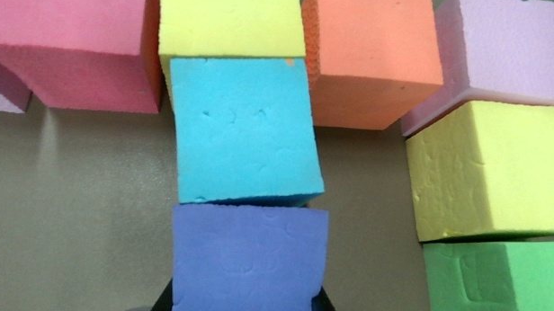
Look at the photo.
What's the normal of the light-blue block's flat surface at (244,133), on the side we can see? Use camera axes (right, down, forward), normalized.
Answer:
(0.20, -0.31, -0.93)
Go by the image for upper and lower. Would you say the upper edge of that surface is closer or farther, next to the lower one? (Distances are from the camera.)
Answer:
farther
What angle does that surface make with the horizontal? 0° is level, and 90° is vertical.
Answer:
1°
